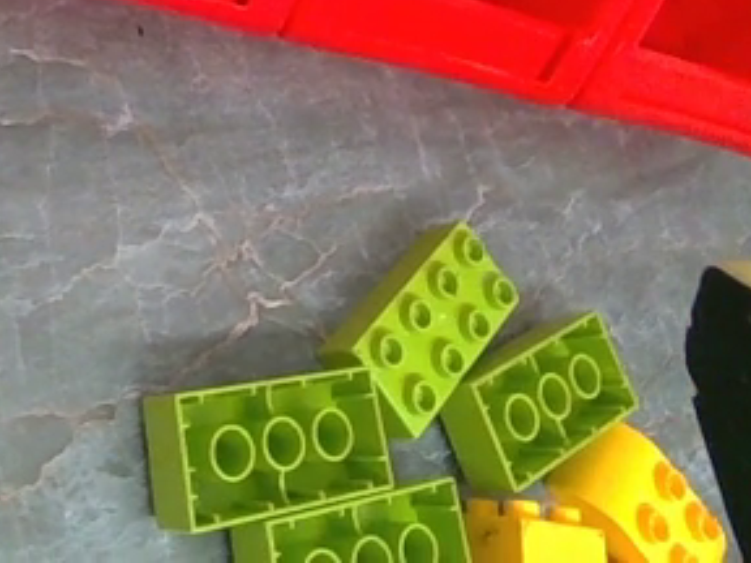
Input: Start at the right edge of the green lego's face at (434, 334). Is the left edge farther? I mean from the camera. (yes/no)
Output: no
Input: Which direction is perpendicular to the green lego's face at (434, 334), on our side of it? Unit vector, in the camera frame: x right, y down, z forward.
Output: [0.60, -0.18, -0.78]
